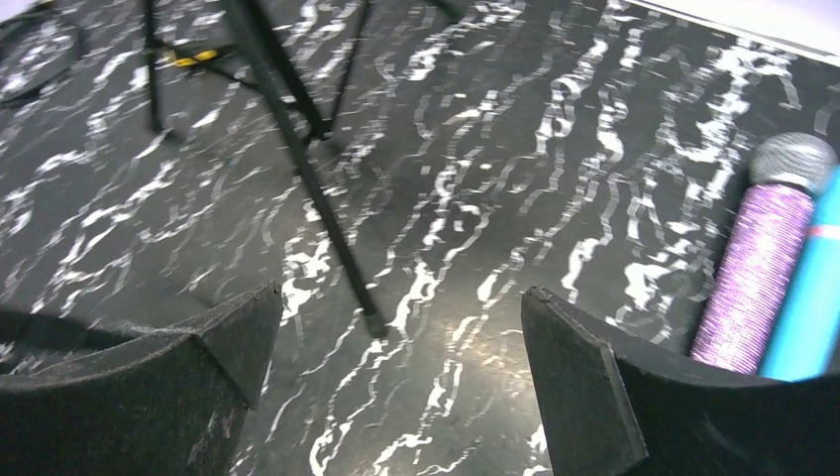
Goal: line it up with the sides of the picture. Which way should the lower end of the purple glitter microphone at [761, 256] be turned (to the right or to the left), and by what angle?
Turn it to the right by 18°
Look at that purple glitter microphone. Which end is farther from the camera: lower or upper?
The upper end
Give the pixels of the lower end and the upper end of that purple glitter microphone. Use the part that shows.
[724, 370] and [800, 132]
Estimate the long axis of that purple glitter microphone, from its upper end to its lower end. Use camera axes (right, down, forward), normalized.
x=-0.45, y=0.86, z=-0.23
